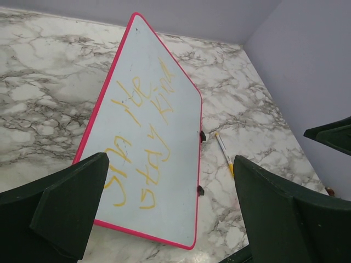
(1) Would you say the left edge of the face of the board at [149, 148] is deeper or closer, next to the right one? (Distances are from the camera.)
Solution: Closer.
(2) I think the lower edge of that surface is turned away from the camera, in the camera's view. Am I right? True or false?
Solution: False.
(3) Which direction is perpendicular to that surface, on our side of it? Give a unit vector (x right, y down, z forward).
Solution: (0.83, -0.24, -0.51)
